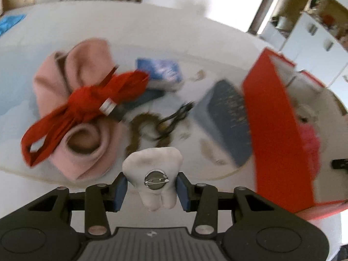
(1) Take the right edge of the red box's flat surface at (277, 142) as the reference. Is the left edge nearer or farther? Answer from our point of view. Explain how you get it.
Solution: Normal (right, down, forward): (-0.97, -0.19, -0.15)
Result: farther
